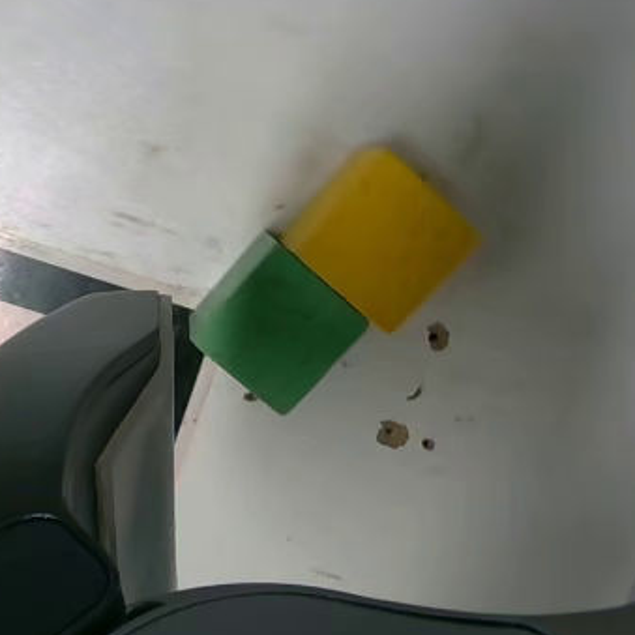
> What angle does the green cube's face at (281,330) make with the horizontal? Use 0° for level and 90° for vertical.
5°.
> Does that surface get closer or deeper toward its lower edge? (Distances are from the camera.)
Deeper.
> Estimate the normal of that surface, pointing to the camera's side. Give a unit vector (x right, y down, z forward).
x=0.10, y=0.16, z=-0.98
